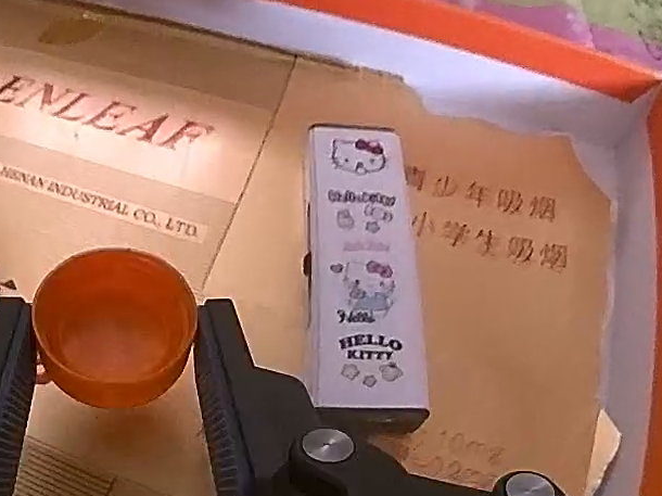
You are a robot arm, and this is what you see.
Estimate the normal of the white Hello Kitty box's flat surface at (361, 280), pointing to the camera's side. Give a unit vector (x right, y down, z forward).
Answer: [0.13, -0.56, -0.82]
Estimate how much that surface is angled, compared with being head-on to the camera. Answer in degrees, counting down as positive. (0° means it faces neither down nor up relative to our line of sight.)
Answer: -32
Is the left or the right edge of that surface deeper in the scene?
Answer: The right edge
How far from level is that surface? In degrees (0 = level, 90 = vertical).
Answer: 3 deg
